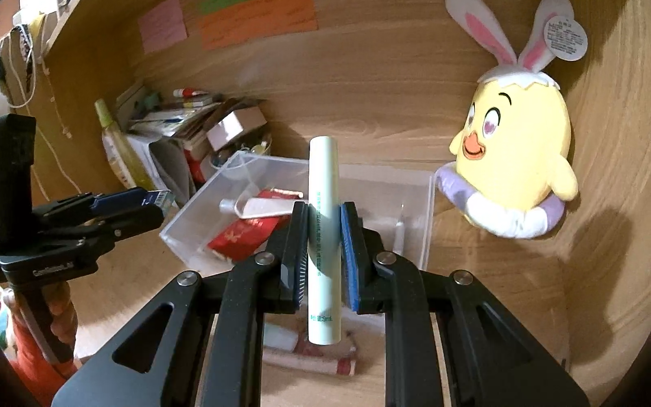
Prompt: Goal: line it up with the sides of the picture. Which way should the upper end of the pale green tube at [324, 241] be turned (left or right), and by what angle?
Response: Turn it right by 1 degree.

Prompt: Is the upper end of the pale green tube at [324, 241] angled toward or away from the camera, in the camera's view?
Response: Away.

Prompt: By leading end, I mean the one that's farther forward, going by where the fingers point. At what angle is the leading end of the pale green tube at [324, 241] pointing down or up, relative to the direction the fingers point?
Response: Up by 45 degrees.

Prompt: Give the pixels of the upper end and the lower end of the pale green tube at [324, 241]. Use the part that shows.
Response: [323, 136] and [326, 345]

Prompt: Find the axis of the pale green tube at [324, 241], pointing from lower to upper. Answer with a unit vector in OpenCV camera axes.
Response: (-0.02, -0.95, 0.30)

